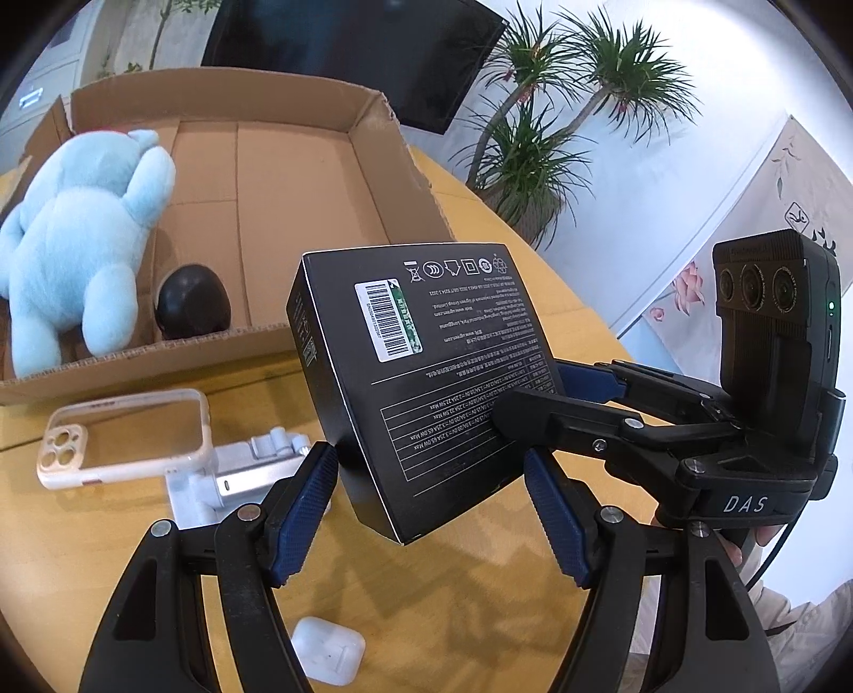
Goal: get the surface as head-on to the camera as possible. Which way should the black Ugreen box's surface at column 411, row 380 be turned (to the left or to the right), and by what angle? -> Turn it left by 25 degrees.
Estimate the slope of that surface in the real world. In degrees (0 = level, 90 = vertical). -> 22 degrees.
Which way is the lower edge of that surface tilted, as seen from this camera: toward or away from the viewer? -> Toward.
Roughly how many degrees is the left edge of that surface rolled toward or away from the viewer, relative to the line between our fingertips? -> Toward by 27 degrees.
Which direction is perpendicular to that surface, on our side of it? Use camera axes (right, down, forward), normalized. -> (0.46, -0.28, -0.84)
